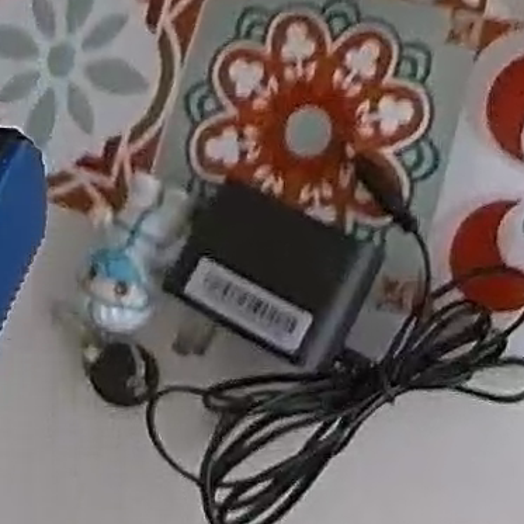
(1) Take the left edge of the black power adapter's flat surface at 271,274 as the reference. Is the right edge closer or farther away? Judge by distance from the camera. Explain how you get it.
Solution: Normal (right, down, forward): (-0.27, -0.13, -0.95)
Result: closer
